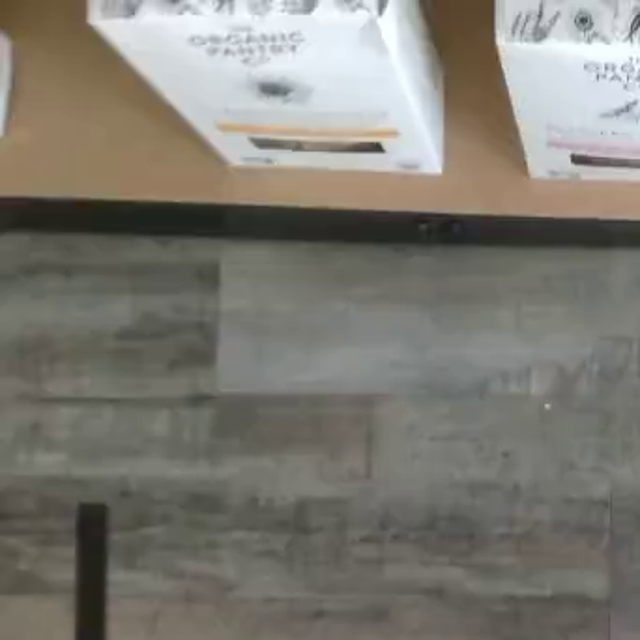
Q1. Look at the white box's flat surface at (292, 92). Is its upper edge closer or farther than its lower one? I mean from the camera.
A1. Closer.

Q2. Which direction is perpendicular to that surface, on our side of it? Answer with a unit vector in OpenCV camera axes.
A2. x=-0.05, y=0.98, z=-0.21

